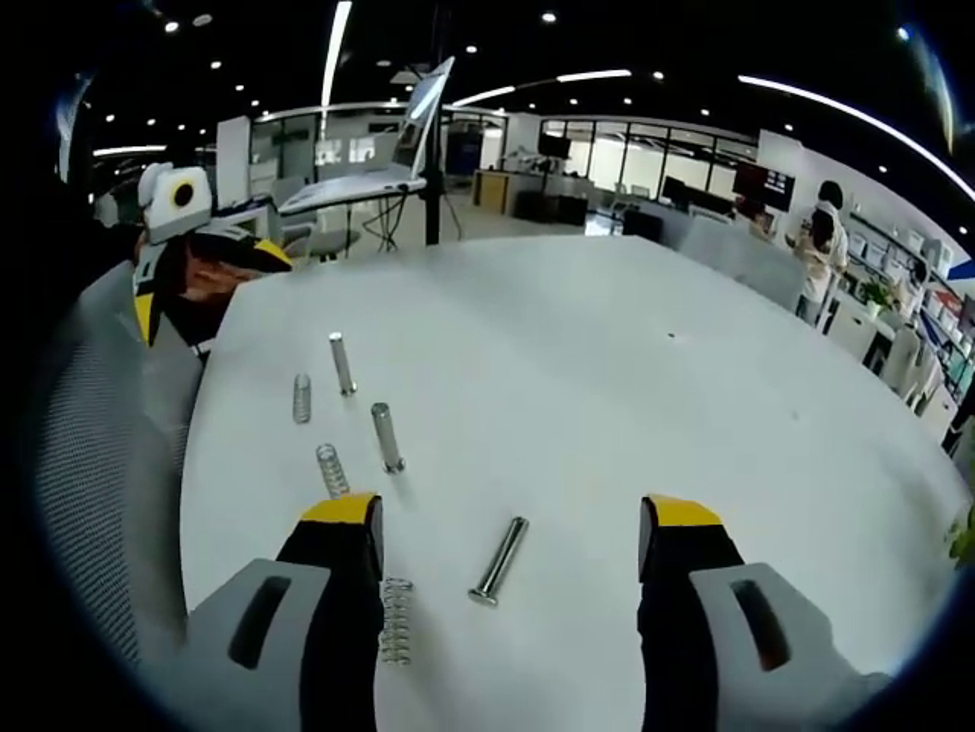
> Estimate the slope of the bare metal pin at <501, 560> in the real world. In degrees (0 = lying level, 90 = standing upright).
2 deg.
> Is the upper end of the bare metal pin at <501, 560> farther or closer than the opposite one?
Farther.
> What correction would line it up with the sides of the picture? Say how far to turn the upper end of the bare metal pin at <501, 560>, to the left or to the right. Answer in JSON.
{"turn": "left", "degrees": 26}
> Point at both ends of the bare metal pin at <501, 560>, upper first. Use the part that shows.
<522, 517> and <480, 602>
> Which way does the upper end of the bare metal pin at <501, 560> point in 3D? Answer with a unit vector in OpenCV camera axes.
[0.42, -0.54, 0.72]
